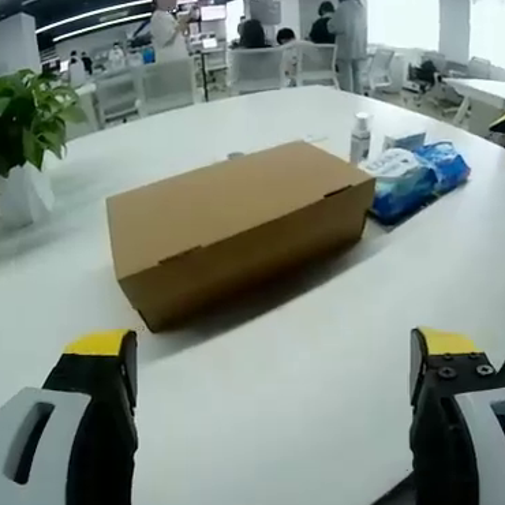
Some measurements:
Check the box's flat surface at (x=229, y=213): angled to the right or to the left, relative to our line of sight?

Left

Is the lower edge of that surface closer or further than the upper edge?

Closer

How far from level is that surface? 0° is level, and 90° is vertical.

1°

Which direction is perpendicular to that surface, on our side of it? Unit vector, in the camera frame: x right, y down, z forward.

(-0.09, -0.73, -0.68)

